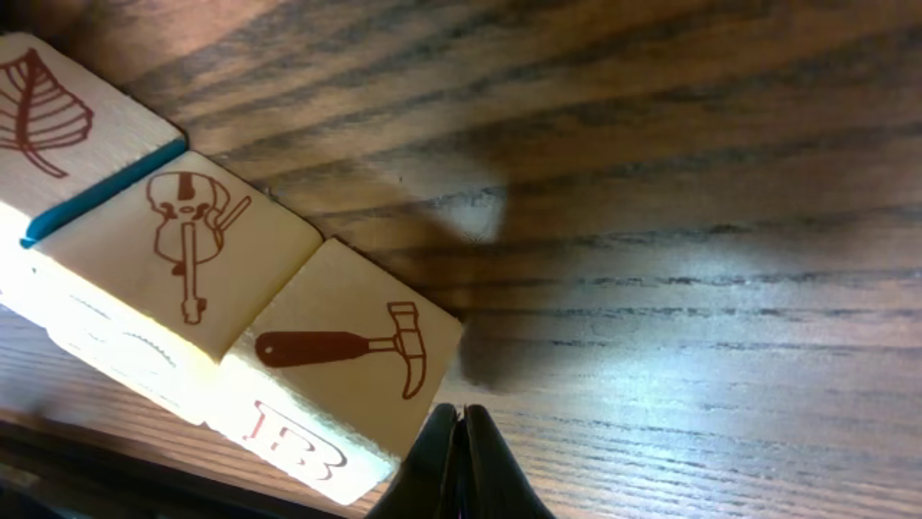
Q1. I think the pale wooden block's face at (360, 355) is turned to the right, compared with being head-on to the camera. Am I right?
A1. Yes

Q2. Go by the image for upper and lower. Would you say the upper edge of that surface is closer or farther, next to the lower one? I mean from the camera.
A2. Farther

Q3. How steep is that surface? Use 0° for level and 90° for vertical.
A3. 84 degrees

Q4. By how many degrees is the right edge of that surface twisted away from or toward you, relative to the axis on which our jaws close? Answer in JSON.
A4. {"direction": "away", "degrees": 26}

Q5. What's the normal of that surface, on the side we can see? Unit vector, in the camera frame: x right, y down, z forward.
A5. (0.44, -0.49, -0.75)

